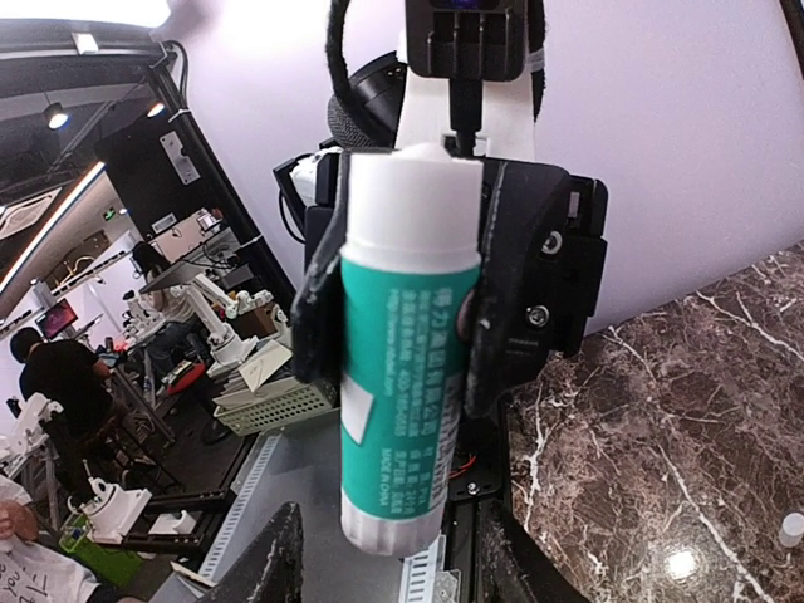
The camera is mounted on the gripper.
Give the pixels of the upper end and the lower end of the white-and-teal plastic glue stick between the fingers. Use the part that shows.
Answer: 416,143 and 391,555
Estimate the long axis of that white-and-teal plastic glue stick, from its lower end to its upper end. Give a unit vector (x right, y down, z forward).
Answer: x=0.05, y=-0.94, z=-0.35
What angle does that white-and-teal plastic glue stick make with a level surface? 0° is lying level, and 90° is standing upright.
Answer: 61 degrees
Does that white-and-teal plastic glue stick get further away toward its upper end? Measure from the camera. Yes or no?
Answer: No
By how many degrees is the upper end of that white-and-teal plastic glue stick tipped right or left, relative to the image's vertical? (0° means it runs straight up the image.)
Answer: Right by 3 degrees
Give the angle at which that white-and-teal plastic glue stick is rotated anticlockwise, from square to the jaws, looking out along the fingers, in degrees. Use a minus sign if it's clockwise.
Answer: -3
